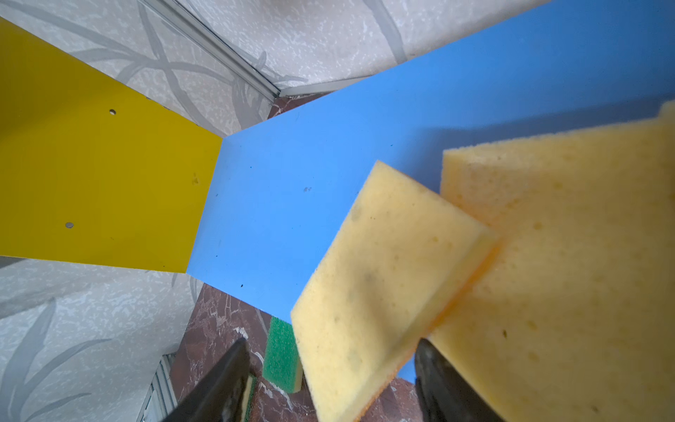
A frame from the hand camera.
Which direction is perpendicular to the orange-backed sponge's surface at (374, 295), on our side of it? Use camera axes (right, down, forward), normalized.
[-0.76, -0.27, -0.59]

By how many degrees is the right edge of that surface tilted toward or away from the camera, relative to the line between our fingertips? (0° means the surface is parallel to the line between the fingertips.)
52 degrees toward the camera

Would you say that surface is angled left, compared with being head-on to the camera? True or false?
true

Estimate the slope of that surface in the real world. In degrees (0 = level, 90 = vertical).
13 degrees

